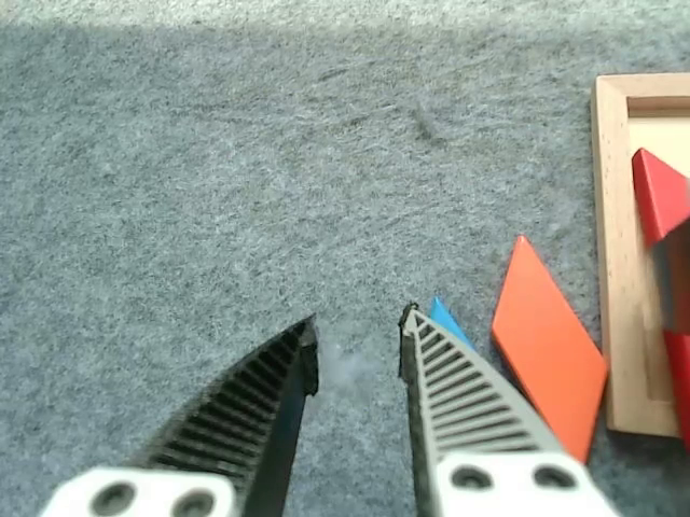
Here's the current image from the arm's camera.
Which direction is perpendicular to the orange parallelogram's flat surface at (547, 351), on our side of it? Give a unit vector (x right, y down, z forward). [-0.18, -0.31, -0.93]
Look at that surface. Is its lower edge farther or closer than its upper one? Closer
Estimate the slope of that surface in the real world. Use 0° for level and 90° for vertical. 1°
